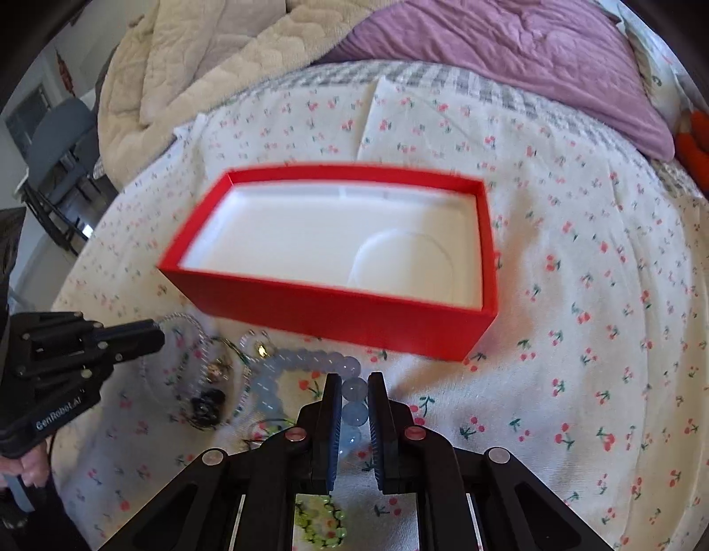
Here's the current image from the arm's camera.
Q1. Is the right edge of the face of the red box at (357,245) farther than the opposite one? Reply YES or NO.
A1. NO

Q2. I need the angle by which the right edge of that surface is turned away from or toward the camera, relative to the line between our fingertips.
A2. toward by 8 degrees

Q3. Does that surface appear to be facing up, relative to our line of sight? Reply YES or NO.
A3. YES

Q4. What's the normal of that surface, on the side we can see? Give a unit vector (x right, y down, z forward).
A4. x=-0.14, y=-0.53, z=-0.84

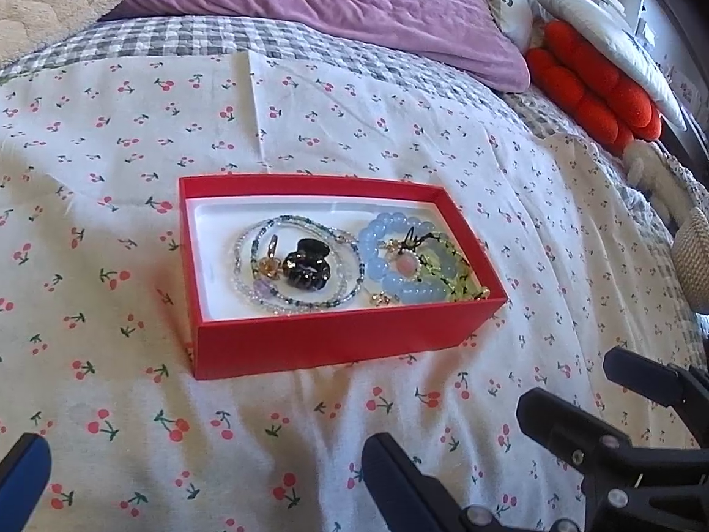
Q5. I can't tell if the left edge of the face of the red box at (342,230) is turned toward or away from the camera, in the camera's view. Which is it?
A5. toward

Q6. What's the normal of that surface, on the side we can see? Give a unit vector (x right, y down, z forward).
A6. x=0.35, y=-0.58, z=-0.74

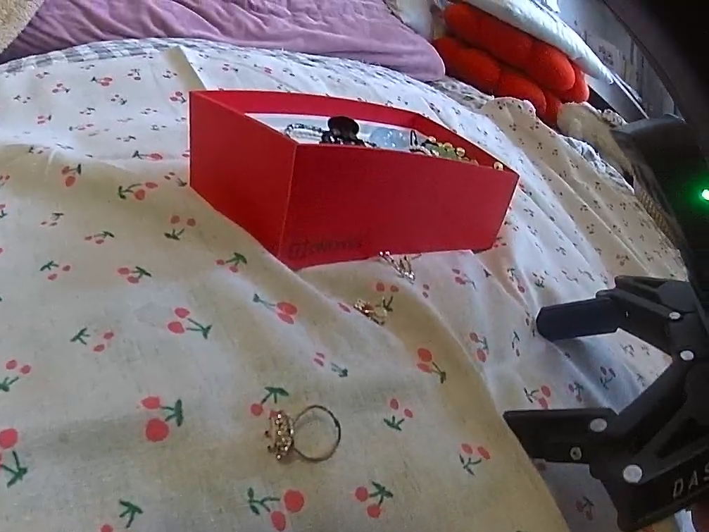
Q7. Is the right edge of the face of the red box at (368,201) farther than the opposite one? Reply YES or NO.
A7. YES

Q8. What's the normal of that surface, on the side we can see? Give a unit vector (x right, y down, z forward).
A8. x=0.60, y=0.55, z=-0.58

